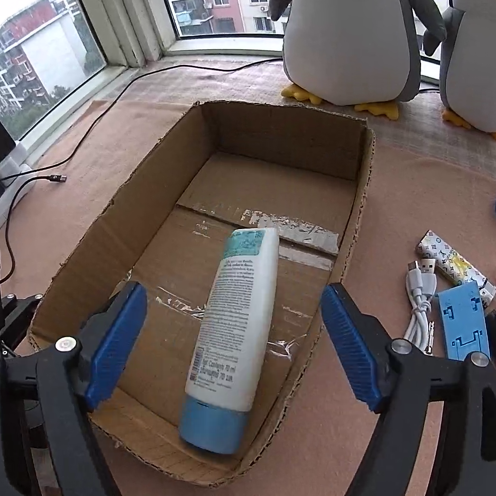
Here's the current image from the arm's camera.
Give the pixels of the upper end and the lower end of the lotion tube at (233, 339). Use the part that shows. (257, 224) and (207, 451)
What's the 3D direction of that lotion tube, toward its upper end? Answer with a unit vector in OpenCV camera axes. (0.18, -0.90, 0.40)
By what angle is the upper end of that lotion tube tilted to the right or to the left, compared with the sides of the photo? Right by 12°.
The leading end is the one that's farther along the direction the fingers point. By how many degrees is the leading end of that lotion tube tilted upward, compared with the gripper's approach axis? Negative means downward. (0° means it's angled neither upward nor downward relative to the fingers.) 44
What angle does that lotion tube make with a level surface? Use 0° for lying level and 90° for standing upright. 4°.
